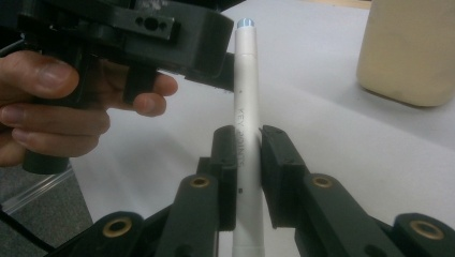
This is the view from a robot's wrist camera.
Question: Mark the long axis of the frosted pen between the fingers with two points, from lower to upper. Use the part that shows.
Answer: <250, 256> and <244, 18>

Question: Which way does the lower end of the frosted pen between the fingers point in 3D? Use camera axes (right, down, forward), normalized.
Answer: (0.00, 0.94, -0.35)

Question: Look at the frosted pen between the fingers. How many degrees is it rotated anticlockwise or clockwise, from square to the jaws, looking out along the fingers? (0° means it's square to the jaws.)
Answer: 0 deg

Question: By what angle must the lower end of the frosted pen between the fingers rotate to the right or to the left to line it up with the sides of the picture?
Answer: turn it 2 deg to the left

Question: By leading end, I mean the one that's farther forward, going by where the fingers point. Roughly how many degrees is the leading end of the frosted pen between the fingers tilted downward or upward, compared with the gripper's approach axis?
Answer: 52 deg upward

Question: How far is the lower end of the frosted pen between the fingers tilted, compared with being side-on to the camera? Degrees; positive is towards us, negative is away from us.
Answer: 23

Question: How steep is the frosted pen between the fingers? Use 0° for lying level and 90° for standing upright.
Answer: 25 deg

